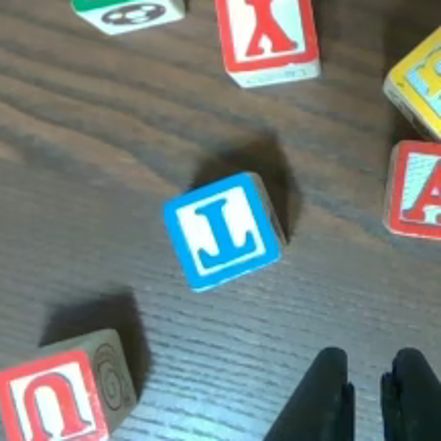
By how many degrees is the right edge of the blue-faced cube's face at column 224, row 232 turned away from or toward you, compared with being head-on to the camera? Toward me by 10 degrees.
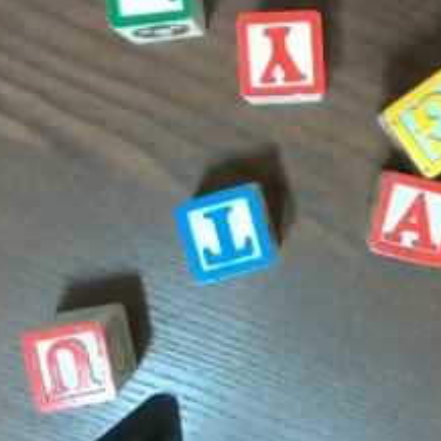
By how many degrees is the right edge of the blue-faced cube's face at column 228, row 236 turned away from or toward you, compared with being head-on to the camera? Toward me by 8 degrees.
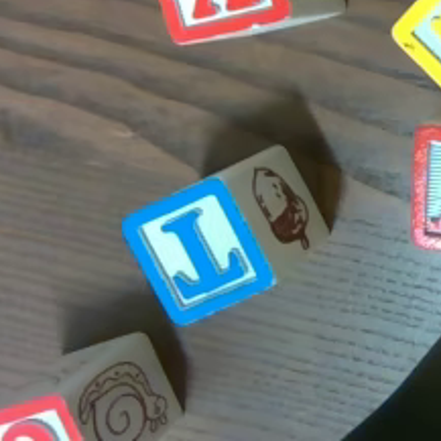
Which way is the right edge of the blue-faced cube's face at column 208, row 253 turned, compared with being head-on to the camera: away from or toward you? Toward me.
